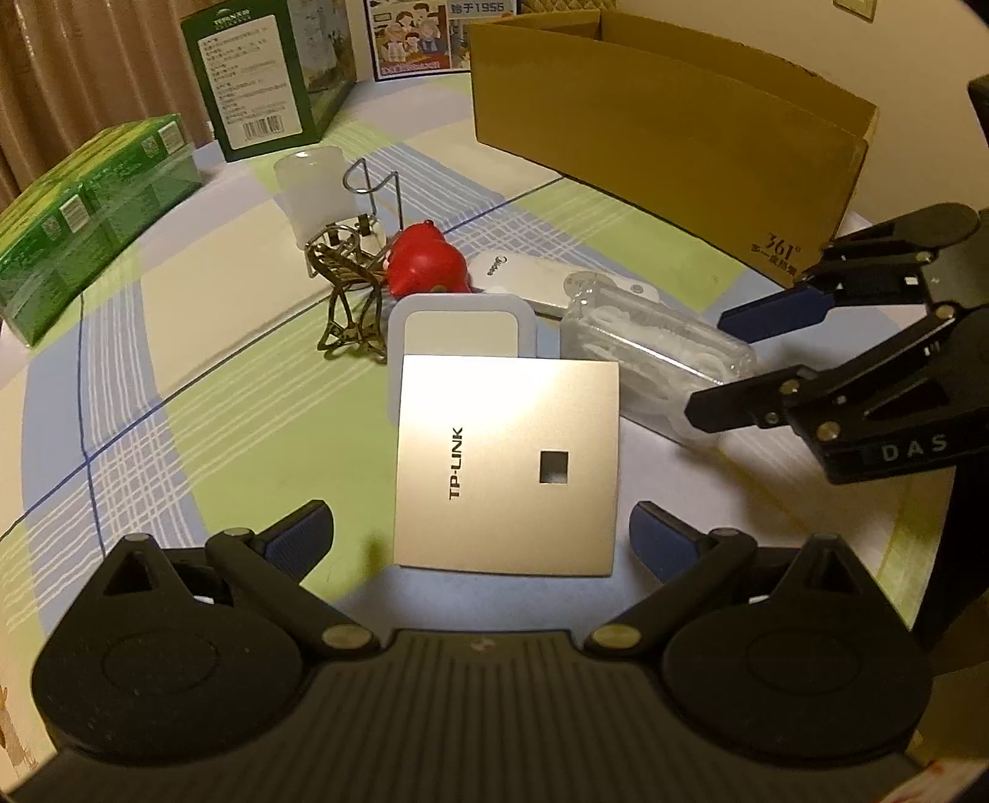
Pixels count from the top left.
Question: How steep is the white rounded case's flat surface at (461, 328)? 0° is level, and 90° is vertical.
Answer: 29°.

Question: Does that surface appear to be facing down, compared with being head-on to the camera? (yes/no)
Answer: No.

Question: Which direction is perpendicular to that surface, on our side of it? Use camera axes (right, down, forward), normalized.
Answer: x=-0.06, y=-0.10, z=-0.99

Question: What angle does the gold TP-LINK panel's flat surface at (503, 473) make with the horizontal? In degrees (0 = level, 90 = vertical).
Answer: 27°.

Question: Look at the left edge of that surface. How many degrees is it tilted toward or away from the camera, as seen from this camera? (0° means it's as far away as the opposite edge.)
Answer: 2° away from the camera.

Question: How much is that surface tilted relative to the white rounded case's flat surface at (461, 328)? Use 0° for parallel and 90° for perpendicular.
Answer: 2°.

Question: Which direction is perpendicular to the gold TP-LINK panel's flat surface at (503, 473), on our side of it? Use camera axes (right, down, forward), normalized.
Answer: x=-0.05, y=-0.13, z=-0.99

